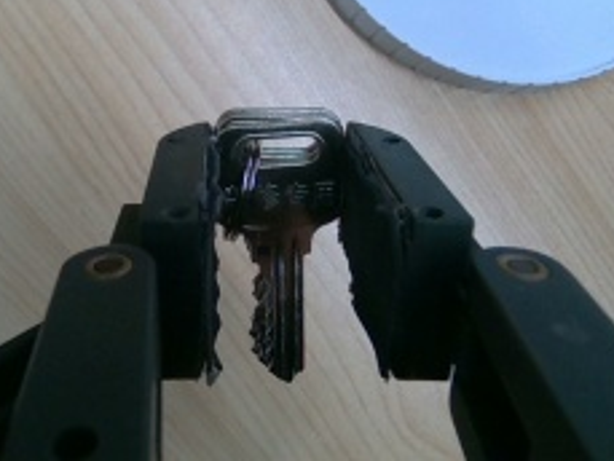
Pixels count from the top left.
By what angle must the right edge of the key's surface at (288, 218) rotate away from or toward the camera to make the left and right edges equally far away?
turn it toward the camera by 10 degrees
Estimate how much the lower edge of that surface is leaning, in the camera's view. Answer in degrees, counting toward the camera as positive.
-7
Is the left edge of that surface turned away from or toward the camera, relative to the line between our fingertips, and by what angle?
toward by 4 degrees
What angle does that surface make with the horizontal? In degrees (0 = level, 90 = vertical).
5 degrees
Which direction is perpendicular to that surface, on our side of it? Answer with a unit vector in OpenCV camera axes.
x=0.20, y=0.14, z=-0.97
